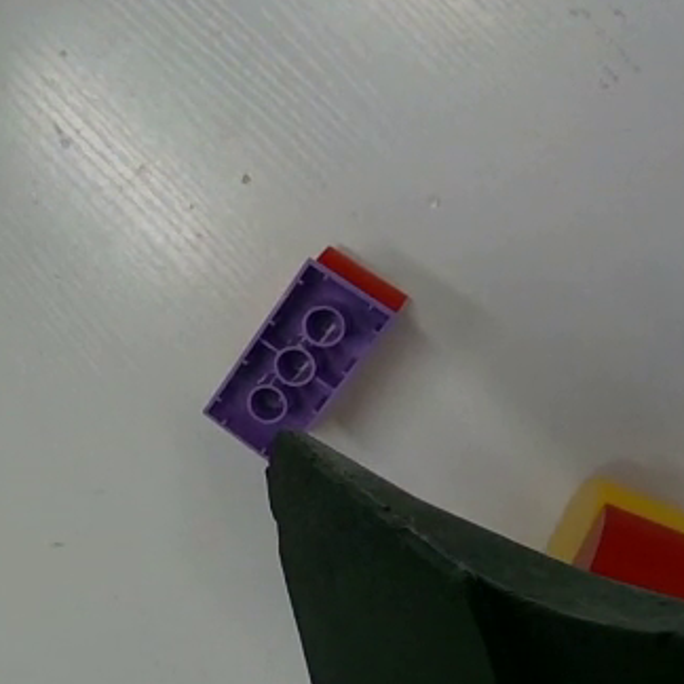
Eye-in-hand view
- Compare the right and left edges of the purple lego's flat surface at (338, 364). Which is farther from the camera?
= Left.
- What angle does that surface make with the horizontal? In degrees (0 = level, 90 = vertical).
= 3 deg.
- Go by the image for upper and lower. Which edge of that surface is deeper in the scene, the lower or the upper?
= Lower.
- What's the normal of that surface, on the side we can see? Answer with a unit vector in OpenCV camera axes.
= (-0.18, 0.15, -0.97)
